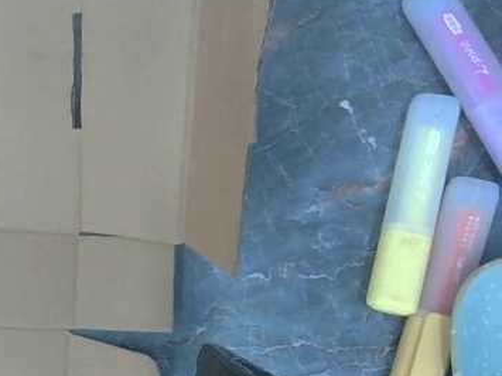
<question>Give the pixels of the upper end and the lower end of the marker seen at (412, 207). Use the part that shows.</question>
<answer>(436, 93) and (389, 313)</answer>
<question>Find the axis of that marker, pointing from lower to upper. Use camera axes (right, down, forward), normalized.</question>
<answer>[0.19, -0.93, 0.32]</answer>
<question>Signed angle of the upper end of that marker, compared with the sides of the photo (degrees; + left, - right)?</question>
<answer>-12</answer>
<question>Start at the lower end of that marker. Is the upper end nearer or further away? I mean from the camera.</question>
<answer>Further away</answer>
